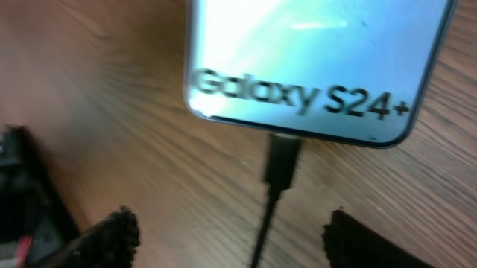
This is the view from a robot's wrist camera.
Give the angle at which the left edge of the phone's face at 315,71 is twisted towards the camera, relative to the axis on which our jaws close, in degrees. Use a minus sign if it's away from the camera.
-11
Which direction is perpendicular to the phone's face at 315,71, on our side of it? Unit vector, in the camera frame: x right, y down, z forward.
(-0.19, 0.27, -0.95)
